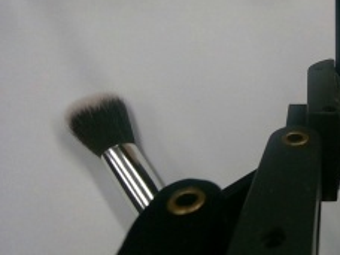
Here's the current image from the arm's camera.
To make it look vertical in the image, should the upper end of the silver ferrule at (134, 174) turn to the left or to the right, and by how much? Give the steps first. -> Ends: upper (116, 144); lower (151, 204)
Result: Turn it to the right by 31 degrees
